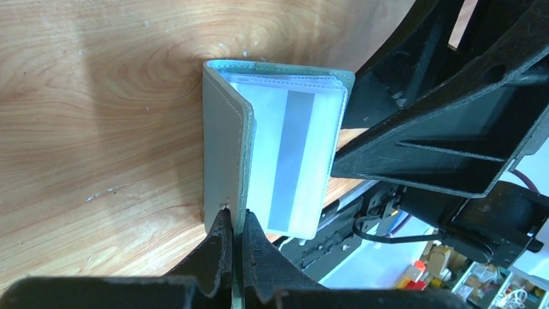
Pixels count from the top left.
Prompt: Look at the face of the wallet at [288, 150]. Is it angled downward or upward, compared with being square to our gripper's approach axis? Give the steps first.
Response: Normal (right, down, forward): [-0.02, 0.37, -0.93]
Fingers: [-0.06, -0.72, 0.69]
Result: up

